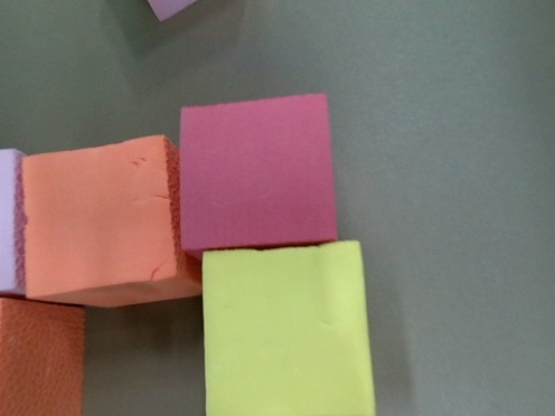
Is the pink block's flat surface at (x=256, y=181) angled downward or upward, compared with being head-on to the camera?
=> Up
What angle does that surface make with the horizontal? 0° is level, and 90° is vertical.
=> 1°
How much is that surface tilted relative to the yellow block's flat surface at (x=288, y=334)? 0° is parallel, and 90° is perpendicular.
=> 1°
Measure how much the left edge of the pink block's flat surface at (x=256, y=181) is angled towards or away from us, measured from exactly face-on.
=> 13° away
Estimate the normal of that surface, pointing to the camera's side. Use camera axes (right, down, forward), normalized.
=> (-0.16, -0.29, -0.94)
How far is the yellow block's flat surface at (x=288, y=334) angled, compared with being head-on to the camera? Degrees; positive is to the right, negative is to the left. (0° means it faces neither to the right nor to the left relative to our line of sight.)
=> -8
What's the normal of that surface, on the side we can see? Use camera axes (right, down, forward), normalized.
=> (-0.16, -0.30, -0.94)
